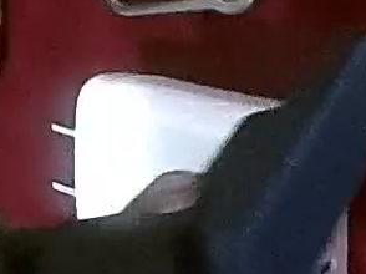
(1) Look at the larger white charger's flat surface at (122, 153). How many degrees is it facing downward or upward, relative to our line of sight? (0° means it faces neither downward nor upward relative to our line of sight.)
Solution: 6° down.
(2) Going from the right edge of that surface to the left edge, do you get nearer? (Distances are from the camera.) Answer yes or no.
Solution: No.
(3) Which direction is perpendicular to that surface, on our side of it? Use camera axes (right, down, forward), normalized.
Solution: x=-0.55, y=0.06, z=-0.83
